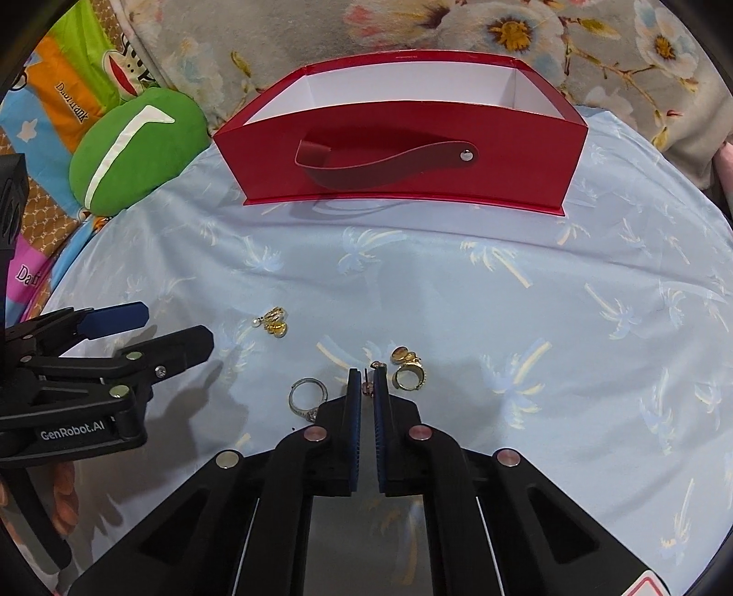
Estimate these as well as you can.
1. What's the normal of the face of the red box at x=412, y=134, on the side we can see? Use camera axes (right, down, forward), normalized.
(-0.20, 0.85, -0.48)
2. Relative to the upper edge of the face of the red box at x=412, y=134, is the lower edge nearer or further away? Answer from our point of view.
further away
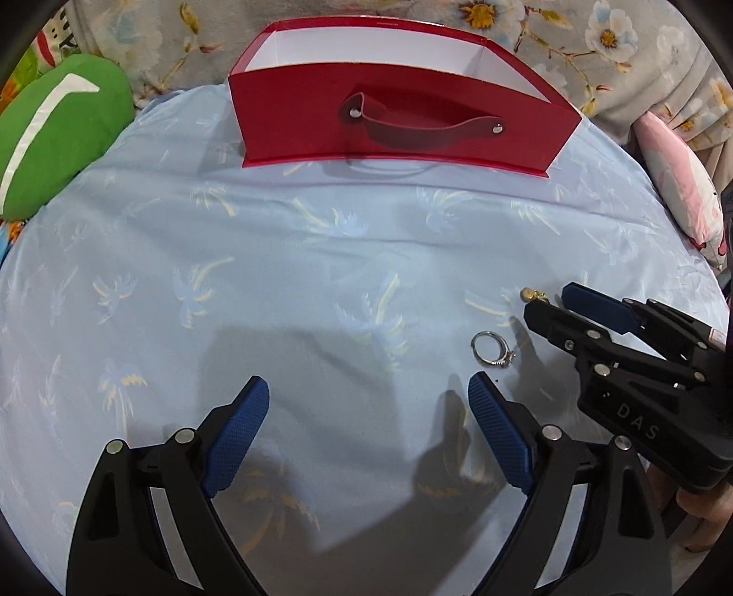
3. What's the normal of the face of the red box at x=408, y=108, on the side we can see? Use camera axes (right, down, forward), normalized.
(0.12, 0.91, -0.40)
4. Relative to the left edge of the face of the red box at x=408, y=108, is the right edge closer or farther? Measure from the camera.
farther
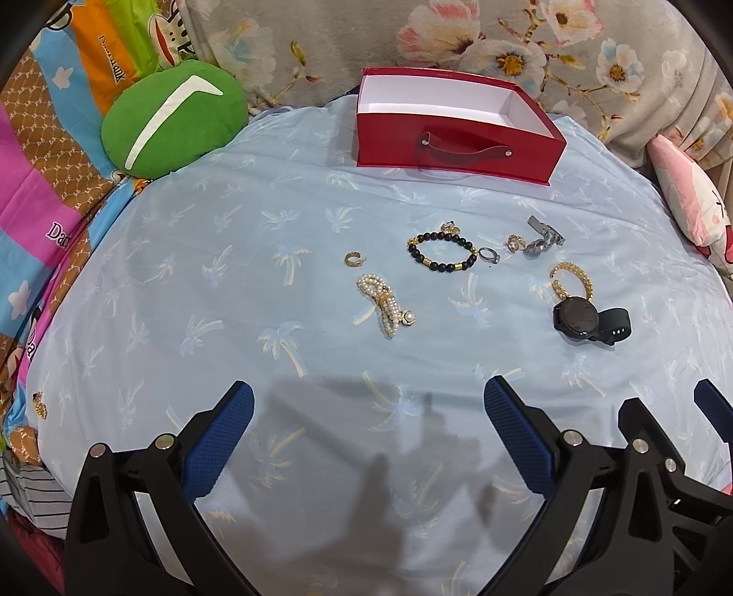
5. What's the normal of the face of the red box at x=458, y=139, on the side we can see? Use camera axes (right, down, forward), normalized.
(-0.06, 0.88, -0.46)
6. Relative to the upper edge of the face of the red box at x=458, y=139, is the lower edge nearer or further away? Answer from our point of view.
further away
